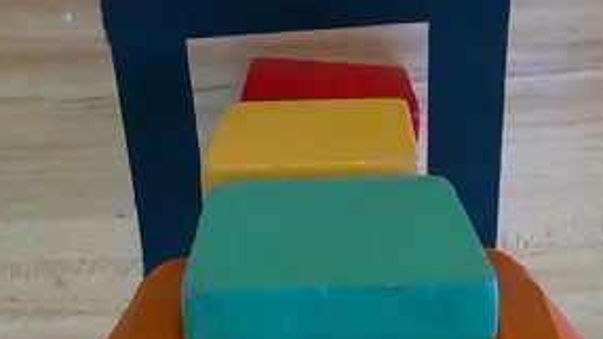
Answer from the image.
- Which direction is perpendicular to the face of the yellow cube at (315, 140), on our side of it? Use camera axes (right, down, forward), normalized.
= x=0.01, y=-0.89, z=-0.45
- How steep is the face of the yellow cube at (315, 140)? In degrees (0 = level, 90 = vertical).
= 84 deg
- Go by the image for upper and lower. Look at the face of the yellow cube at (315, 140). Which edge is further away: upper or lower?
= The upper edge
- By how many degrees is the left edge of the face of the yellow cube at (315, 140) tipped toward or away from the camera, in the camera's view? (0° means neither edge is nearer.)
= 2 deg toward the camera
